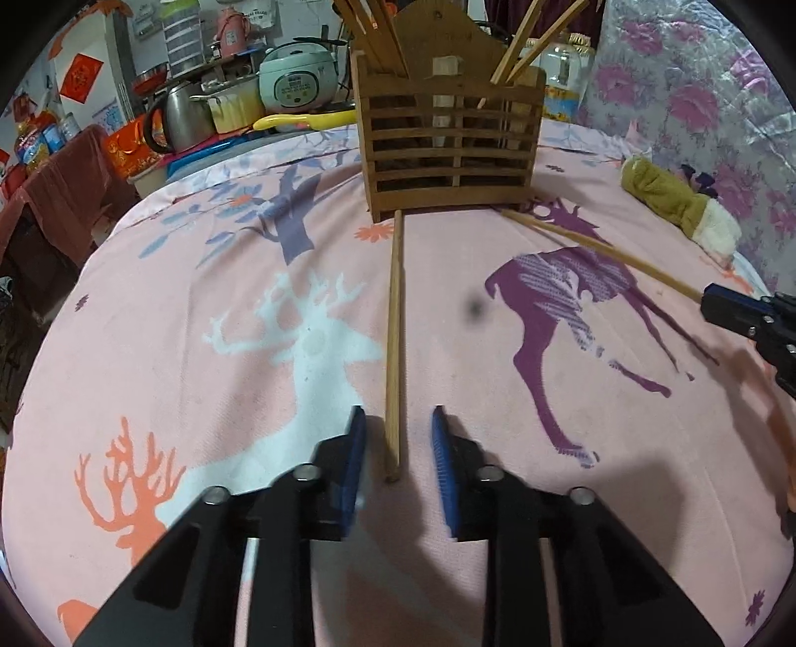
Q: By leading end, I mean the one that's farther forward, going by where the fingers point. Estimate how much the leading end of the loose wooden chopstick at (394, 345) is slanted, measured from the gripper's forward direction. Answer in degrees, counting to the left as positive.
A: -1
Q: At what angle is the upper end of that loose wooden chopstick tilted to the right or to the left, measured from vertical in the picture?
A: 1° right
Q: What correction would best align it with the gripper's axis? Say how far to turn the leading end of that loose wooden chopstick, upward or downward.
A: turn it 37° down
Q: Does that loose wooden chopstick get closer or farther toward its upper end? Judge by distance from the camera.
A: farther
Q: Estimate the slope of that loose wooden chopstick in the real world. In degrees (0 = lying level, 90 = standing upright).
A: 0°
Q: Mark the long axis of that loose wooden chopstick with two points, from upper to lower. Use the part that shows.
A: (398, 210) and (392, 481)
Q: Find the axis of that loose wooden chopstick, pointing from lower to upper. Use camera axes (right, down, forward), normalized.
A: [0.01, -0.76, 0.65]
